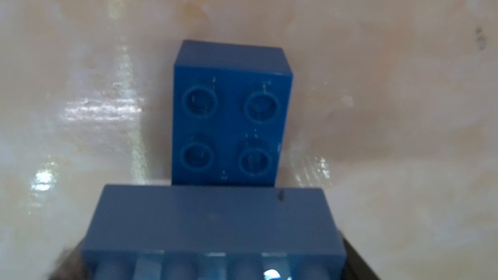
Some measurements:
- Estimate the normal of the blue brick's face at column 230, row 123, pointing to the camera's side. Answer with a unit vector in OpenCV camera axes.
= (0.10, 0.51, -0.85)
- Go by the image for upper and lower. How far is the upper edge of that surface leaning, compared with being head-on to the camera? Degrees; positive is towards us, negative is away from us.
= 28
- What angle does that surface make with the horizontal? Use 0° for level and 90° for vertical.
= 3 degrees
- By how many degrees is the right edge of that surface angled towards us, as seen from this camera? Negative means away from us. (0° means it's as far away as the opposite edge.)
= -3
